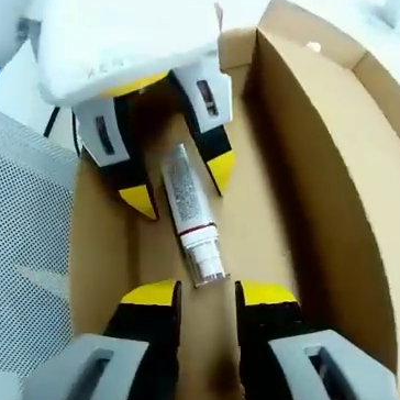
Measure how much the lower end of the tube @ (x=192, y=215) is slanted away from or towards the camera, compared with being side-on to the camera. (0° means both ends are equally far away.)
20 degrees towards
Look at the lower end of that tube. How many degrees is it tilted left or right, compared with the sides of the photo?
16 degrees right
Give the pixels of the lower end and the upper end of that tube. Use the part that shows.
(x=212, y=283) and (x=173, y=146)
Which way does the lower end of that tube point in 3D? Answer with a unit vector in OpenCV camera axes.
x=0.27, y=0.90, z=-0.35
